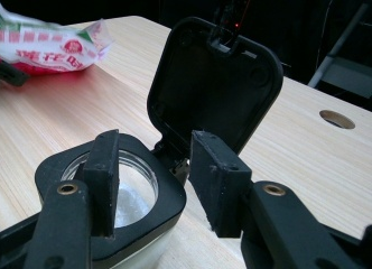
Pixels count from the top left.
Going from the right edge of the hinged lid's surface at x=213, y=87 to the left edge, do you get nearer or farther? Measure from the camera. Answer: farther
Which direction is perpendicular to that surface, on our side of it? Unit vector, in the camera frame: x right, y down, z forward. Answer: [-0.66, 0.14, -0.74]
